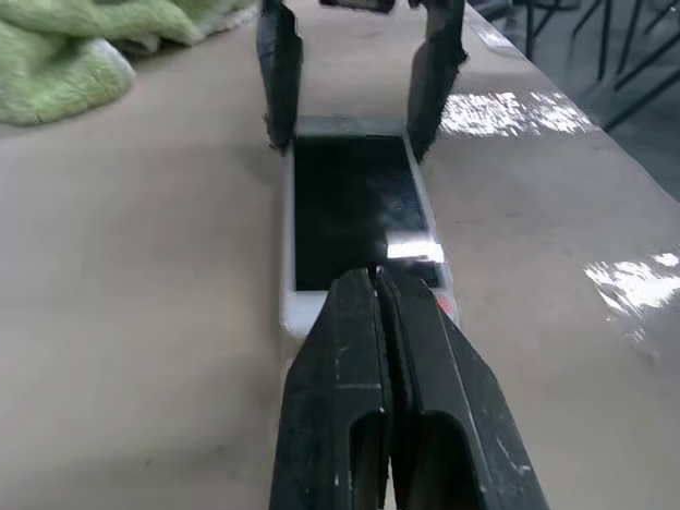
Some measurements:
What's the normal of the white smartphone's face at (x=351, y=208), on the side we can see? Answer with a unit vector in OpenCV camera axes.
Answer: x=0.04, y=-0.62, z=-0.78
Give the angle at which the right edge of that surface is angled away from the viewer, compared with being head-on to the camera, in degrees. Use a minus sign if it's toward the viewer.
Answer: 5
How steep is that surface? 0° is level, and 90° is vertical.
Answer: 5 degrees
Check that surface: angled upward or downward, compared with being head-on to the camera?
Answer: Up
